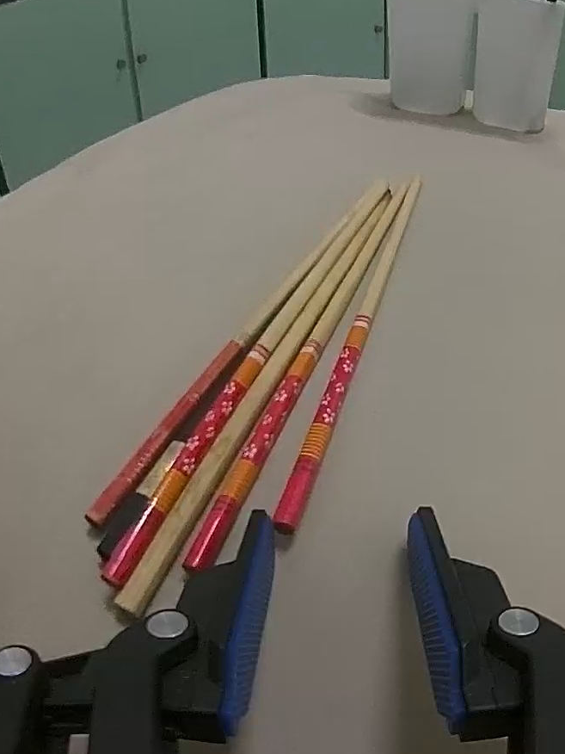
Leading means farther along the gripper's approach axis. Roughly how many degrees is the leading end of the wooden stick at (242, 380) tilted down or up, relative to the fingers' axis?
28 deg up

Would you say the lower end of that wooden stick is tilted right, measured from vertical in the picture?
nope

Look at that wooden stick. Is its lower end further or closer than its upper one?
closer

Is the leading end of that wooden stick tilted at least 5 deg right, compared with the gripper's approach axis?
yep

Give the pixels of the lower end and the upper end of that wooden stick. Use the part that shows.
(109, 583) and (386, 184)

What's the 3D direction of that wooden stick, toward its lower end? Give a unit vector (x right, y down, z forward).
[-0.40, 0.63, -0.67]

